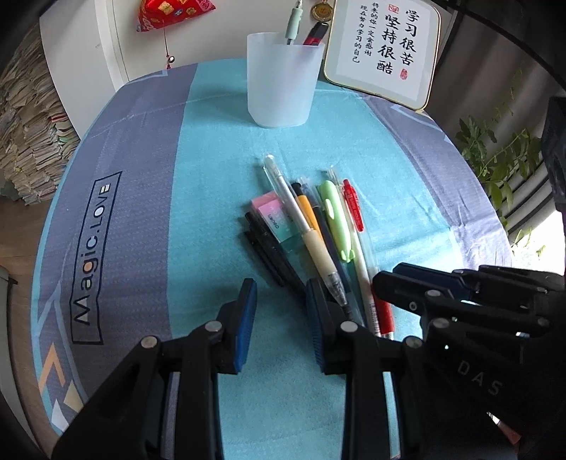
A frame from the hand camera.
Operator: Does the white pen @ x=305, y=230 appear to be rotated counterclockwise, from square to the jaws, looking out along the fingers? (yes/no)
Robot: yes
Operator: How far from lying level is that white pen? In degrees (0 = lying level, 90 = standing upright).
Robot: 4°
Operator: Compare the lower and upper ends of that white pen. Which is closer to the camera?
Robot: lower
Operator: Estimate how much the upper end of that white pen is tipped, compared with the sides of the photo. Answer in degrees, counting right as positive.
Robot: -29
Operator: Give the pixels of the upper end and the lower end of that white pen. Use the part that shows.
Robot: x=263, y=157 and x=346, y=305
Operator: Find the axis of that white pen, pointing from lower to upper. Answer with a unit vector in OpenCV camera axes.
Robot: (-0.40, -0.80, 0.46)
